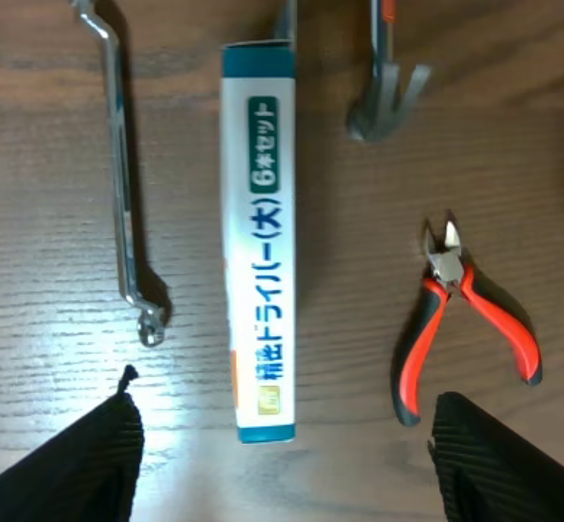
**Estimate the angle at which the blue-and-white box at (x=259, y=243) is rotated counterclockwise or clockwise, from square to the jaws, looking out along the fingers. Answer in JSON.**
{"direction": "CCW", "degrees": 1}

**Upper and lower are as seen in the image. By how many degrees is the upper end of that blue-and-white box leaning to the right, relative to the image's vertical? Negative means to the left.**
-1

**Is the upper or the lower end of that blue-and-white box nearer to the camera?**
Upper.

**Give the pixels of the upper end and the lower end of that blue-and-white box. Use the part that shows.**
(x=254, y=39) and (x=264, y=441)

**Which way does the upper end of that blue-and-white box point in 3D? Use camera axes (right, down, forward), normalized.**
[-0.01, -0.96, -0.27]

